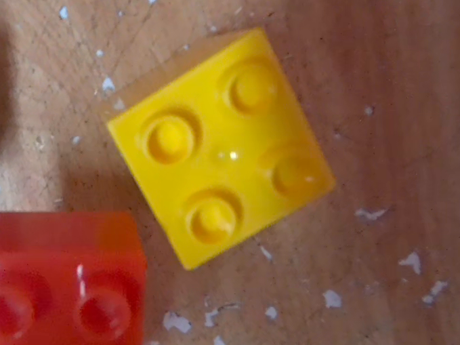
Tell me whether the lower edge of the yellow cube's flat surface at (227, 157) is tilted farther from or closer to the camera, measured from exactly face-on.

farther

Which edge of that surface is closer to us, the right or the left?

left

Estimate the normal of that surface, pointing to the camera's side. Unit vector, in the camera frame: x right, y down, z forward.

x=0.29, y=0.16, z=-0.94

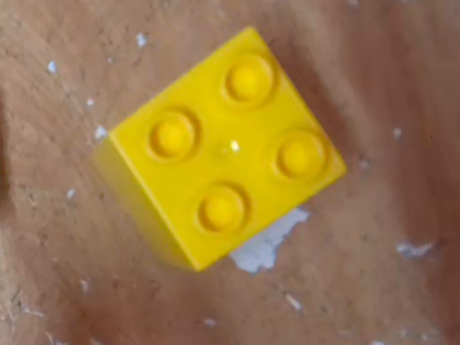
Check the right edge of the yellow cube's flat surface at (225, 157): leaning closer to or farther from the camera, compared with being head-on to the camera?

farther

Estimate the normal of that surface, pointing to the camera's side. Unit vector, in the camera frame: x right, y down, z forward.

x=0.24, y=-0.09, z=-0.97

